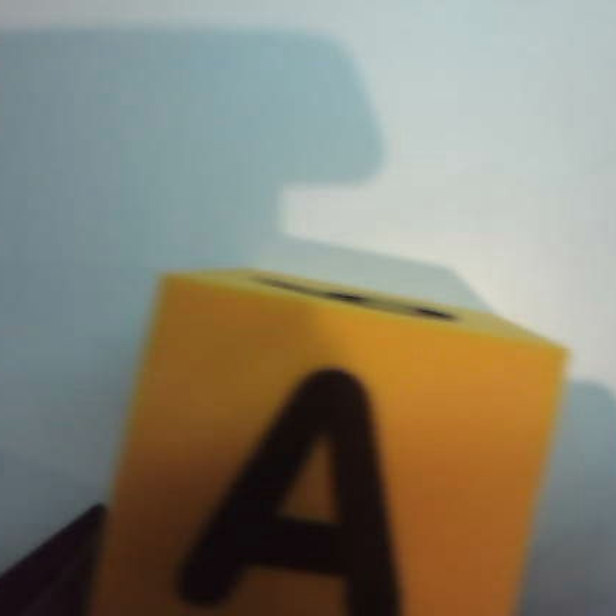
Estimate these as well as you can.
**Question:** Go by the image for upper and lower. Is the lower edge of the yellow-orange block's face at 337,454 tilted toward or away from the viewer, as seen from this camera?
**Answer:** Away

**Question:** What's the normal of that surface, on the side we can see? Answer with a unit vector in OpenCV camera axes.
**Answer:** x=-0.11, y=0.07, z=-0.99

